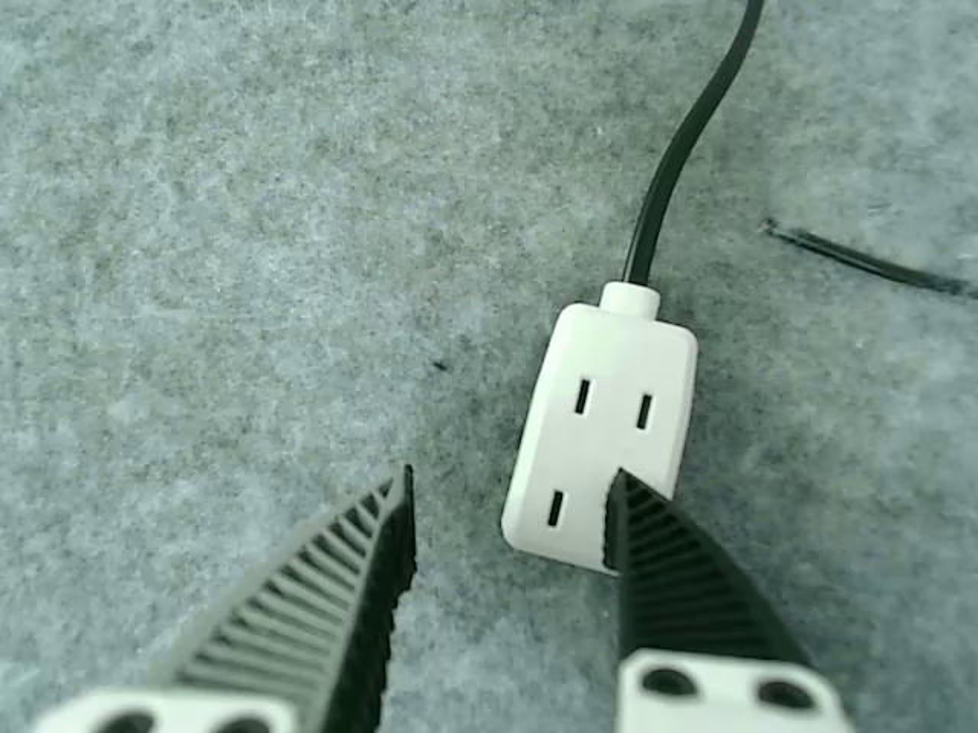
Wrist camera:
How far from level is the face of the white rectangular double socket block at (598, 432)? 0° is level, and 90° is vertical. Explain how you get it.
Normal (right, down, forward): x=-0.15, y=-0.07, z=-0.99
Up: x=-0.08, y=-0.13, z=-0.99
Result: 5 deg

